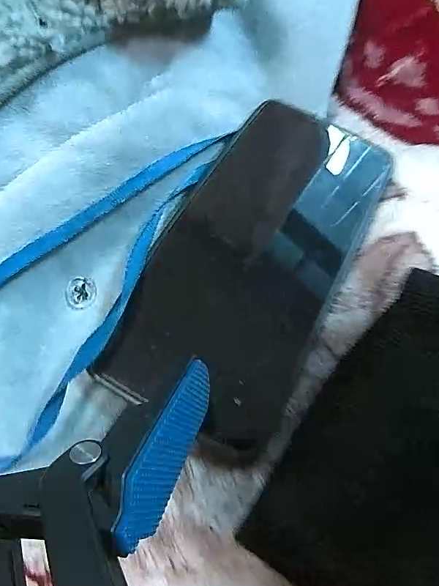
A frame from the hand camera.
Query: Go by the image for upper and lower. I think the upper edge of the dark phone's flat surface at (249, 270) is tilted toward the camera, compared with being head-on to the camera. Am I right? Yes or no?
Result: no
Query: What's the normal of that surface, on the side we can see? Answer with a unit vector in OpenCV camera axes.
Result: [-0.02, -0.38, -0.92]
